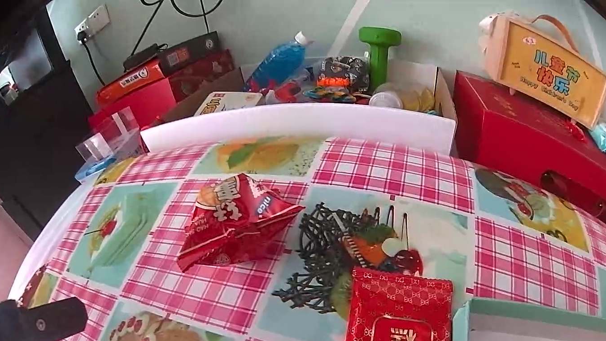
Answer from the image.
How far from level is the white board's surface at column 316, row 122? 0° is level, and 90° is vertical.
68°.
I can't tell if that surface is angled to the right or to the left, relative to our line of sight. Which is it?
Left.
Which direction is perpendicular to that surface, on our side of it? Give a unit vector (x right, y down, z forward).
[-0.34, 0.22, -0.92]
